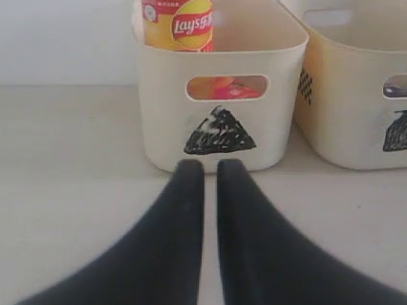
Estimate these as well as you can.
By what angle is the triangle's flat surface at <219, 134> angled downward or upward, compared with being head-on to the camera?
36 degrees downward
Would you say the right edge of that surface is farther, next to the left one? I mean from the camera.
Yep
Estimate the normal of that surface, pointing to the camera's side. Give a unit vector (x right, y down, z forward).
(0.10, 0.61, -0.78)
